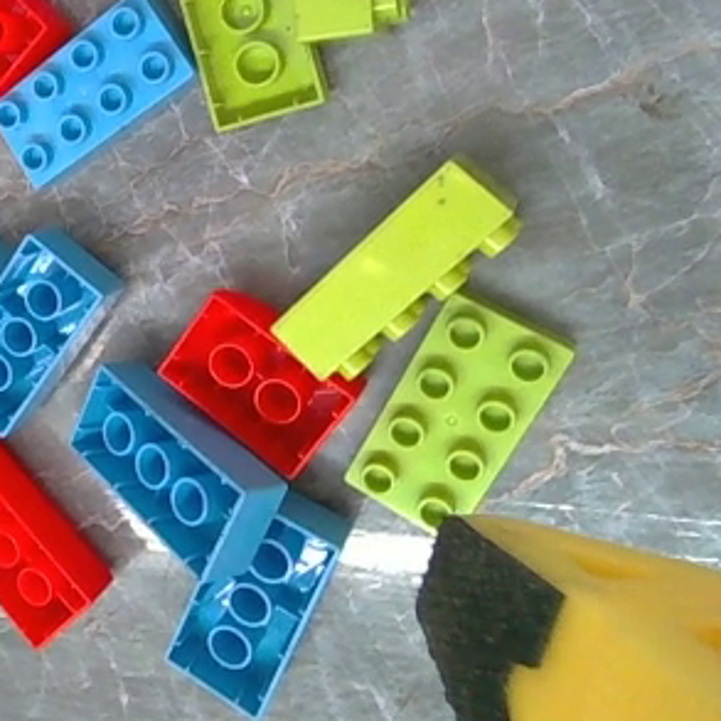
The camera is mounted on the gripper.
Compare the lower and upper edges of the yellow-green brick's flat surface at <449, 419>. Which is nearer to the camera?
upper
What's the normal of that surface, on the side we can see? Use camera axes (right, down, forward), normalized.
[-0.17, 0.24, -0.96]
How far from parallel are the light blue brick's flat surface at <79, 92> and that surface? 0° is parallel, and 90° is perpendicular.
2 degrees
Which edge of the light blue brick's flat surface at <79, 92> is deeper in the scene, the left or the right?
left
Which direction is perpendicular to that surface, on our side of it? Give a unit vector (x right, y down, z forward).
[-0.20, 0.24, -0.95]
